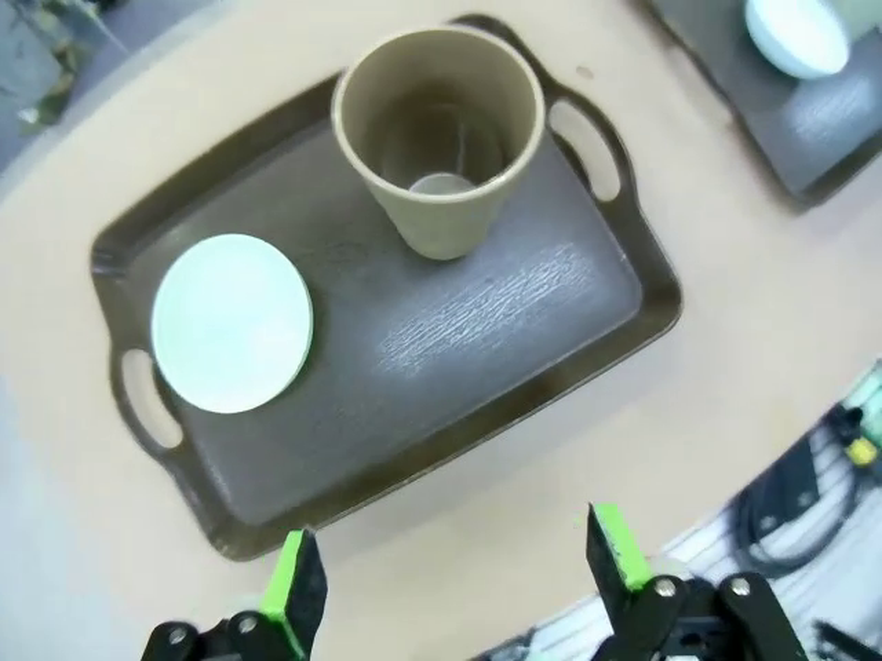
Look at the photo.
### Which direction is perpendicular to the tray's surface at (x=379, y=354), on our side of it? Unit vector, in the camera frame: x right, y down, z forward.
[0.08, -0.06, -1.00]

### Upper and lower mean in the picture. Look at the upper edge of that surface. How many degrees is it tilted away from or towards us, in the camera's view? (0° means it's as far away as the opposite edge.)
1° away from us

